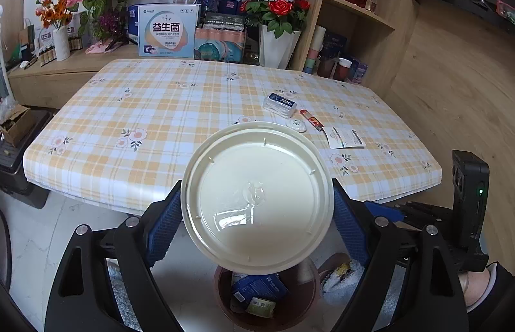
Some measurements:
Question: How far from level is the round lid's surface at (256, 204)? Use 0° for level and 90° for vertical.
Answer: 23°

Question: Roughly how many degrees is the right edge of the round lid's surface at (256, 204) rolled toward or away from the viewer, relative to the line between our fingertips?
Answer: Toward by 2°

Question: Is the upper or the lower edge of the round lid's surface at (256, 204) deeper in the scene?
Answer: Upper

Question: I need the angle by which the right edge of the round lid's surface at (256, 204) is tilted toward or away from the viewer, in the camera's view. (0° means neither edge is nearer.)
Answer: Toward by 1°

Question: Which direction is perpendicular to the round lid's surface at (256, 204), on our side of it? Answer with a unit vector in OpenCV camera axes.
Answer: (-0.01, -0.35, -0.94)

